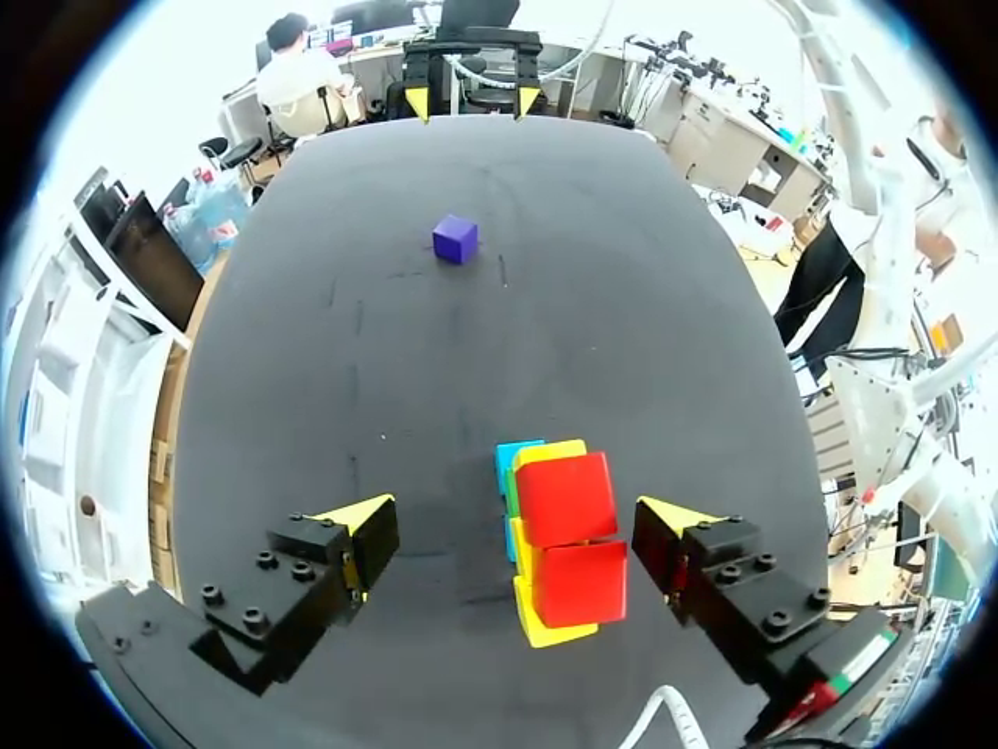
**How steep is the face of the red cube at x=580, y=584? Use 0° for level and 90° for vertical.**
4 degrees

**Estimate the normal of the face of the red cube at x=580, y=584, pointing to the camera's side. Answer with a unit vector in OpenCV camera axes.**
[0.01, -0.37, -0.93]

